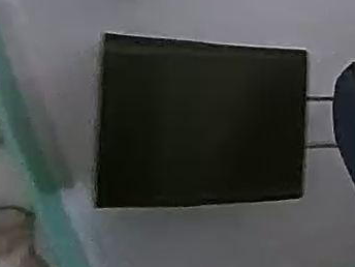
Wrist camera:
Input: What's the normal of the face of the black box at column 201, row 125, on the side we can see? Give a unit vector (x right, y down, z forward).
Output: (0.12, 0.12, -0.98)
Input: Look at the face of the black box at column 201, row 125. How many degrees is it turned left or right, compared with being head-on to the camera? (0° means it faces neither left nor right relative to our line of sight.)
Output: Right by 9°
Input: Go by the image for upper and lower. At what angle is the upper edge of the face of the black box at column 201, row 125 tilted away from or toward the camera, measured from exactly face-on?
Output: Toward by 6°
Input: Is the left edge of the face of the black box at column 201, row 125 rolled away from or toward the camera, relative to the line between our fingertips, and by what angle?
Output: Toward by 4°
